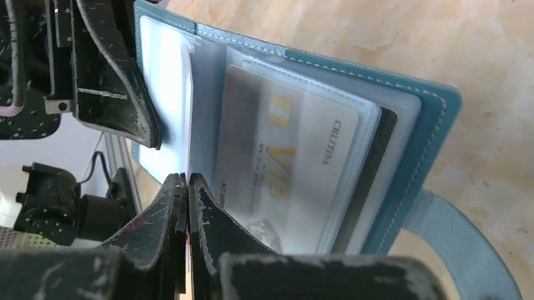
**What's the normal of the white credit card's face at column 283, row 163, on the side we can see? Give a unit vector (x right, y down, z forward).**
(-0.57, 0.28, -0.77)

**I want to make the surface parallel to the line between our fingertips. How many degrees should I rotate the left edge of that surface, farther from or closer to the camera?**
Turn it closer to the camera by 46°

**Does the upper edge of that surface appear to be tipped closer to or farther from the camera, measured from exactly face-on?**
Closer to the camera

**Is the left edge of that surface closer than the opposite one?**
No

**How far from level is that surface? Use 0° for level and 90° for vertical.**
32°

